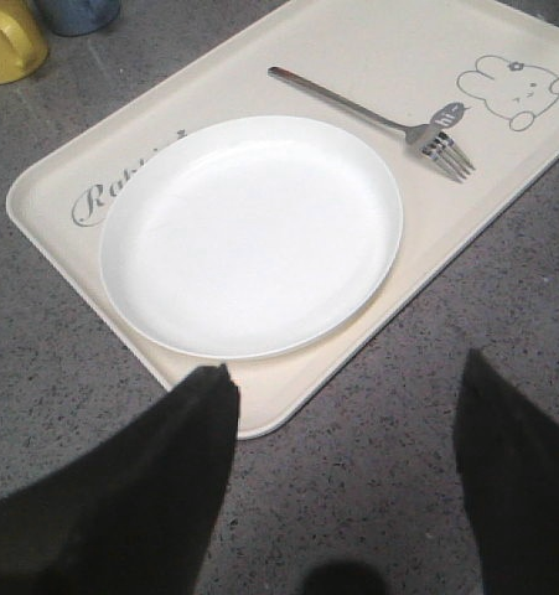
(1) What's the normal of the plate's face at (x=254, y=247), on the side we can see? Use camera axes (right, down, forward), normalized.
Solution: (-0.19, -0.52, -0.83)
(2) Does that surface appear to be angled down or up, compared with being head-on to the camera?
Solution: up
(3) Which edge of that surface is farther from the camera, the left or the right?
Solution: left
